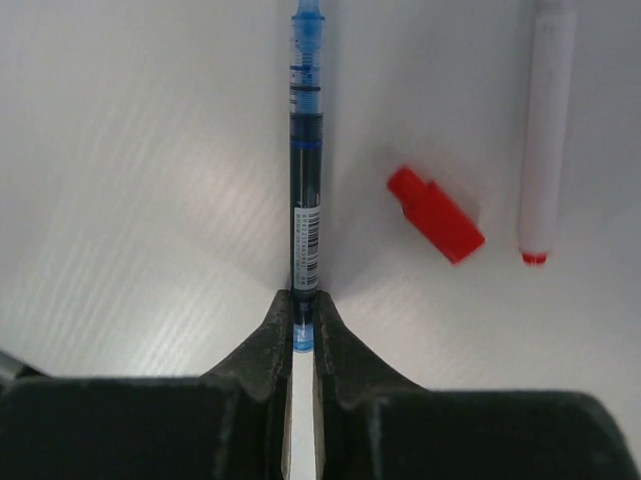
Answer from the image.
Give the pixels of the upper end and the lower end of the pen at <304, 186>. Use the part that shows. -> <307, 0> and <303, 351>
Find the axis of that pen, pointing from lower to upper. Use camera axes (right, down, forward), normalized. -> x=0.03, y=-0.92, z=-0.40
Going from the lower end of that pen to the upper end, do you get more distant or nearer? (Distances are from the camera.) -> Nearer
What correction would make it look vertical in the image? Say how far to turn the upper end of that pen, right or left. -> Turn it 1° left
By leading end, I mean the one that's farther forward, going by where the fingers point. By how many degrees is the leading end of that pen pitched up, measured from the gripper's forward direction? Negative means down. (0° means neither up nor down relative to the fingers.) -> 64
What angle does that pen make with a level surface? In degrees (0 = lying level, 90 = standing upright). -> 2°
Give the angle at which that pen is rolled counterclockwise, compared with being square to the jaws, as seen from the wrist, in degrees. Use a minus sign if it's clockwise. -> -1
